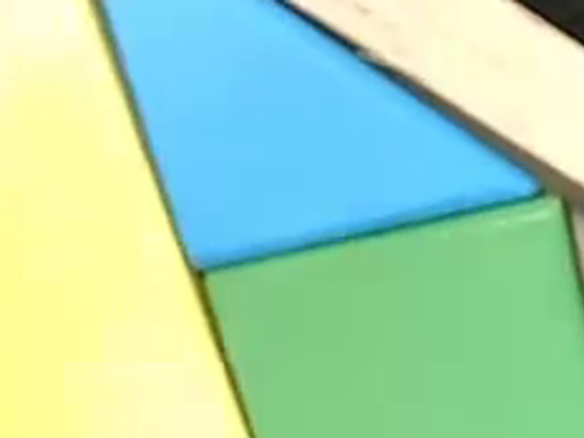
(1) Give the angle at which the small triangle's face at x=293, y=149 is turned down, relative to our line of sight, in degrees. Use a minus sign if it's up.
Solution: 1
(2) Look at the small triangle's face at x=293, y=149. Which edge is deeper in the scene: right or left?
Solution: The left edge
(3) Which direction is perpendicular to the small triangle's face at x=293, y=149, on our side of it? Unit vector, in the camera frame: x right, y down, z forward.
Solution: [-0.28, 0.07, -0.96]
